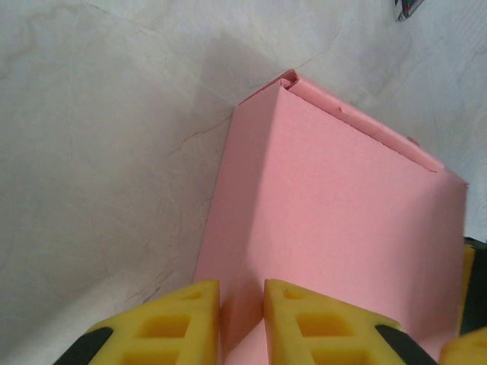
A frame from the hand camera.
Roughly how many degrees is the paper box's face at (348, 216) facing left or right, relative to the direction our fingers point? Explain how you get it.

Normal (right, down, forward): [0.52, -0.04, -0.85]
Fingers: [-0.02, -0.44, 0.90]
Result: Right by 34 degrees.

